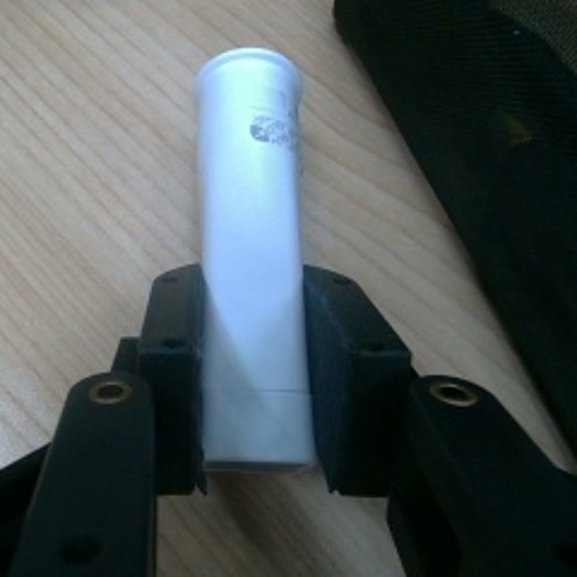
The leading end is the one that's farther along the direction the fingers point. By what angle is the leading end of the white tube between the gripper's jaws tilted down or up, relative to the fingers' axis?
55 deg up
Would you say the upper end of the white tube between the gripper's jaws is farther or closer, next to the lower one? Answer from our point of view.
farther
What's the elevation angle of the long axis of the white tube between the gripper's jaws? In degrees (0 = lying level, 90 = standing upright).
9 deg
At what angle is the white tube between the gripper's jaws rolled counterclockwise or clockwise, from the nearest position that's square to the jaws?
2 deg counterclockwise
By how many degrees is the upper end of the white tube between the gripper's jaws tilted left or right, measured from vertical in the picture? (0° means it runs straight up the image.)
3 deg left
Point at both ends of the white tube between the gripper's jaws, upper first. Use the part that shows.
column 238, row 49 and column 262, row 467
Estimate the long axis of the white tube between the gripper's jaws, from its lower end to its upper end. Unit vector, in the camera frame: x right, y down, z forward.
[-0.07, -0.96, 0.28]
